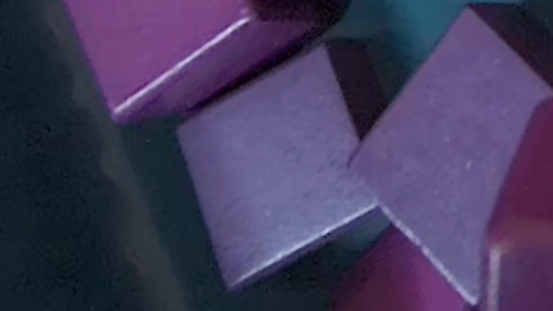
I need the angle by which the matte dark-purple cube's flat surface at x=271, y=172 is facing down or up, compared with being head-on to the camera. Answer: Up by 2°.
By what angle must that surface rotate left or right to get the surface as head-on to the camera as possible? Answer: Turn it right by 31°.
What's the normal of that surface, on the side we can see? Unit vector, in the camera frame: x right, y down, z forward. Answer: [-0.51, -0.04, -0.86]
